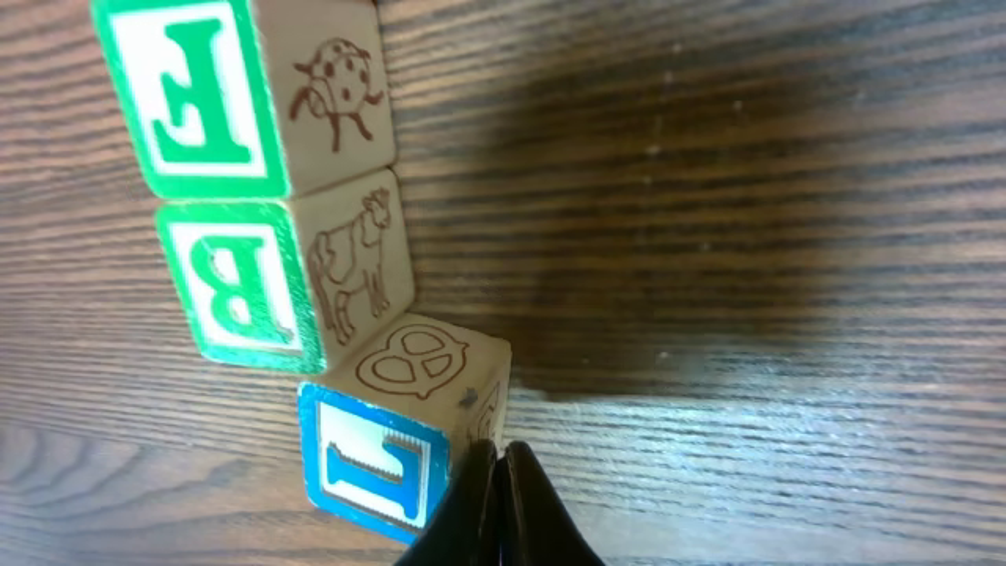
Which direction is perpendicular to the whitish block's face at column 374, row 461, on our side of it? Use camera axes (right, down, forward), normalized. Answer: [-0.34, 0.35, -0.87]
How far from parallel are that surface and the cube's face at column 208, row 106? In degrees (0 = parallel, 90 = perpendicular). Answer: 2 degrees
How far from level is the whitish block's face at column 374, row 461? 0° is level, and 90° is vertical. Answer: 1 degree
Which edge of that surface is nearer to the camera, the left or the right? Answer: right
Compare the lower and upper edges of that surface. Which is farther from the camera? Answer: lower
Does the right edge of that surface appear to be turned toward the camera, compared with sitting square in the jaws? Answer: yes
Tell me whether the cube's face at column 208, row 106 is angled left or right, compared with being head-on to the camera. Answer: left
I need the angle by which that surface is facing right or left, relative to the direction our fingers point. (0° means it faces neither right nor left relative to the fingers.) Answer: 18 degrees left
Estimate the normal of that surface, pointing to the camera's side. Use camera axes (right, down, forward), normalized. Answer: [-0.32, 0.37, -0.87]
